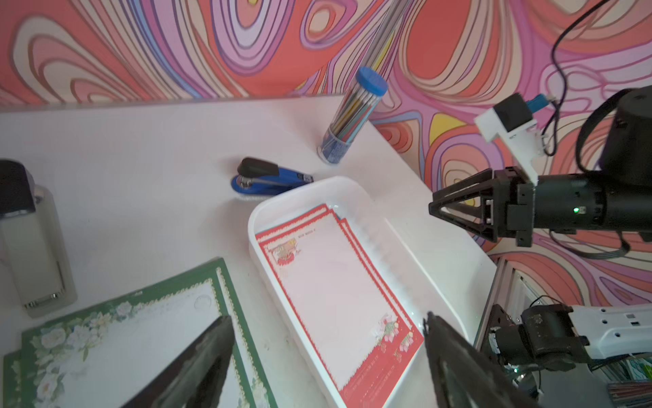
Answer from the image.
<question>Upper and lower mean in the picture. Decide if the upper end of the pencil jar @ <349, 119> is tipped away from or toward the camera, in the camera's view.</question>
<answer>toward the camera</answer>
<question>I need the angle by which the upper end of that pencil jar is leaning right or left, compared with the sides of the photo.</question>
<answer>31 degrees right</answer>
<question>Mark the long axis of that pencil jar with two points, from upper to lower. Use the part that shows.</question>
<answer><377, 73> and <324, 160></answer>
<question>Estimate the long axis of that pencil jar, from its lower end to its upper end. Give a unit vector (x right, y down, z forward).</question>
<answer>(0.44, -0.54, -0.72)</answer>
